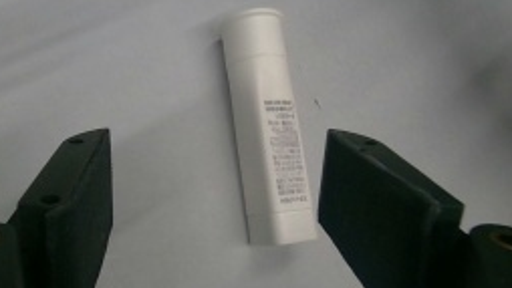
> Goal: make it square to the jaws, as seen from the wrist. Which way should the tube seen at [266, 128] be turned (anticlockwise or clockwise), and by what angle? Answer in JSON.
{"turn": "clockwise", "degrees": 7}
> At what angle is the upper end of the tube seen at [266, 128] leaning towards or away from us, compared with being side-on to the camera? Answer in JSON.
{"direction": "away", "degrees": 15}
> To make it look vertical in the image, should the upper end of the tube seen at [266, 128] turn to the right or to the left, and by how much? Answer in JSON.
{"turn": "right", "degrees": 8}
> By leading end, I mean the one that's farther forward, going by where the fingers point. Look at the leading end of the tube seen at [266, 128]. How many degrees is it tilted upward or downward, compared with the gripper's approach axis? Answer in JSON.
{"direction": "up", "degrees": 61}
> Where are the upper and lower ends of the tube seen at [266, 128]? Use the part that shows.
[249, 9] and [283, 244]
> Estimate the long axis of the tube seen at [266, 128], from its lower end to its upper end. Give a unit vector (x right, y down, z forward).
(-0.13, -0.97, 0.21)
